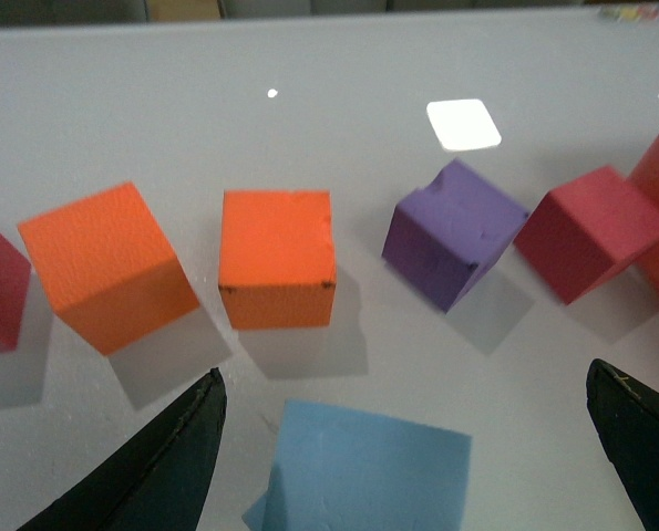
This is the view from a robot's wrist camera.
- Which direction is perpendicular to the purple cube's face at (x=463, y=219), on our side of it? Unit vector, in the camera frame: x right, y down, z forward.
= x=0.04, y=-0.51, z=-0.86
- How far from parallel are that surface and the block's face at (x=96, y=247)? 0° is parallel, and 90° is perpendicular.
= 2°
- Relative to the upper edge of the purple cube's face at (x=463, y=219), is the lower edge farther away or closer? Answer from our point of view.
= closer
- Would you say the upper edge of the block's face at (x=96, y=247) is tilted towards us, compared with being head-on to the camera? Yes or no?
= no
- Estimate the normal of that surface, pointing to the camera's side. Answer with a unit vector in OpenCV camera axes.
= x=0.06, y=-0.50, z=-0.86
